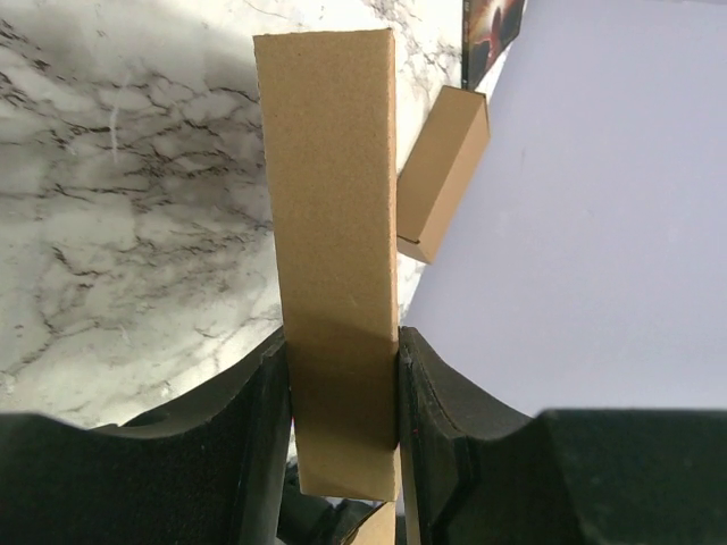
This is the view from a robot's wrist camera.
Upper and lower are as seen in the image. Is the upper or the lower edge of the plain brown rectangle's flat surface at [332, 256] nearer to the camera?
The upper edge.
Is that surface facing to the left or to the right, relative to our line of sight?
To the left.
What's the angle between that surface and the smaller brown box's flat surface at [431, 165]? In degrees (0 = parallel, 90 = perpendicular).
36 degrees.
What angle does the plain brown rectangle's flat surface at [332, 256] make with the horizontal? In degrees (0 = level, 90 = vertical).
66 degrees.
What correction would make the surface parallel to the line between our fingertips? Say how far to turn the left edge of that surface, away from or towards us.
Turn it towards us by 5 degrees.
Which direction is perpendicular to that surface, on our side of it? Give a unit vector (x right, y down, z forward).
x=-0.09, y=0.35, z=-0.93
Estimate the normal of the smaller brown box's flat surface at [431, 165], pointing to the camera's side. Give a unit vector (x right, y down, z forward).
x=-0.31, y=-0.23, z=-0.92
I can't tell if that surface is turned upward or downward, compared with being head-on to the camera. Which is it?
Upward.
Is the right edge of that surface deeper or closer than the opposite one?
Closer.
